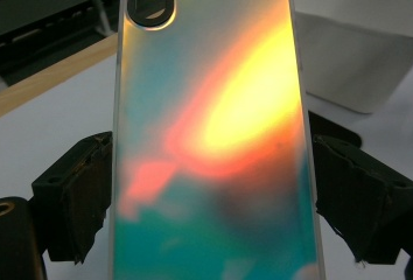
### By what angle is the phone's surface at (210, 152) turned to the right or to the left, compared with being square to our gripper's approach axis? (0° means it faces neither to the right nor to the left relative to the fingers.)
0°

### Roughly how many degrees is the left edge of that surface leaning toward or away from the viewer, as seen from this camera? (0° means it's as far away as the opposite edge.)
Toward by 5°

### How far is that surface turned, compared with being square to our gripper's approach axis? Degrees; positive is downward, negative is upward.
-24

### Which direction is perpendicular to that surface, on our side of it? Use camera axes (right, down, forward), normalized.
[0.08, -0.12, -0.99]

